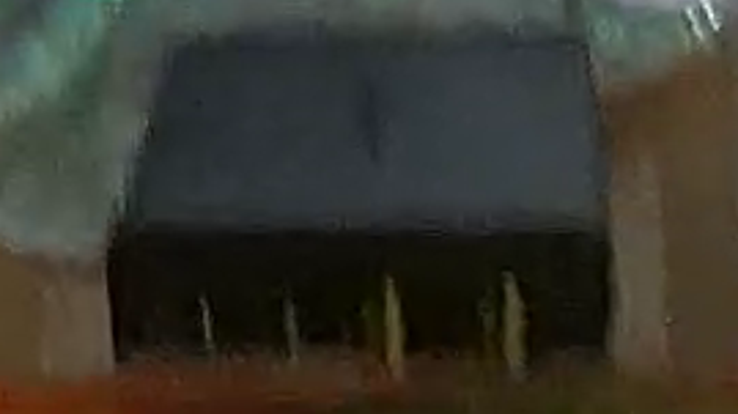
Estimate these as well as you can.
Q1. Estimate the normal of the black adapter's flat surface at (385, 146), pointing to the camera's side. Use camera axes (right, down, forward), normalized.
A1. [-0.04, -0.86, -0.52]

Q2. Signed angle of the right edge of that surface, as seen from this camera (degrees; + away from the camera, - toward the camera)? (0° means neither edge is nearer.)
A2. -4

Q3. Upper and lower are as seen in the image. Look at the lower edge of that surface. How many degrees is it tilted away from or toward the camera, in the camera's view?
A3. 61 deg toward.

